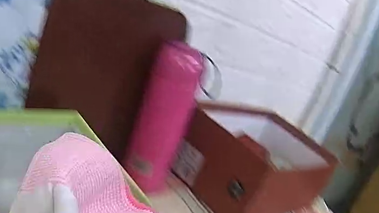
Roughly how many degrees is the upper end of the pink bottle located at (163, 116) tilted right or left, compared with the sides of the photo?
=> 18° right.
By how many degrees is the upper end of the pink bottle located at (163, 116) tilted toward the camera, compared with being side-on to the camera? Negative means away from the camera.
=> 17
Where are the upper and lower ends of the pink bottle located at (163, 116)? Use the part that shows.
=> (186, 43) and (138, 189)
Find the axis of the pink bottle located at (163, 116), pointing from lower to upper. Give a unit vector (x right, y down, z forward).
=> x=0.32, y=-0.92, z=-0.25
